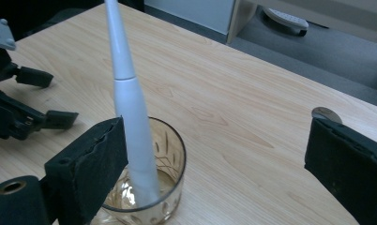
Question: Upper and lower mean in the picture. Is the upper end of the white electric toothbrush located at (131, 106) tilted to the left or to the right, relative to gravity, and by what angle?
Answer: 4° right

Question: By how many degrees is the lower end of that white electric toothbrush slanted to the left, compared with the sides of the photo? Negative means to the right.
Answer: -11

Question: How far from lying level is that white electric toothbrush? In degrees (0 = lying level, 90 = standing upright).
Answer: 58°

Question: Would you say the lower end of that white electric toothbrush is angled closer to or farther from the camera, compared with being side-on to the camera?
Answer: farther

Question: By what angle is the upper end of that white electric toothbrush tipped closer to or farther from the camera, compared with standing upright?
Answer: 32° farther

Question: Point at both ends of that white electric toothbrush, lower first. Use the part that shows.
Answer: (150, 204) and (110, 0)

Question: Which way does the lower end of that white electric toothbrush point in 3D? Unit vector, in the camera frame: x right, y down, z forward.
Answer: x=0.08, y=0.93, z=0.35

